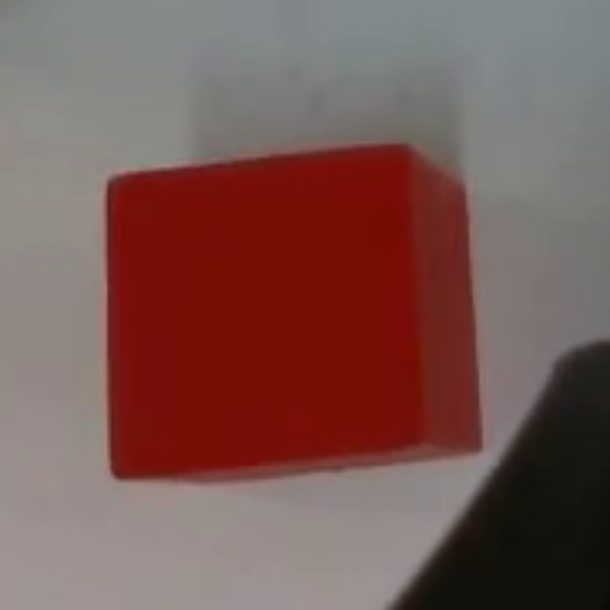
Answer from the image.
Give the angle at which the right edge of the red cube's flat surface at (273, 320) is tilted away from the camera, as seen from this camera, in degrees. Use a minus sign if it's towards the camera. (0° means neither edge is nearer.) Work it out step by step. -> Normal (right, down, forward): x=-0.24, y=-0.13, z=-0.96
Result: -15
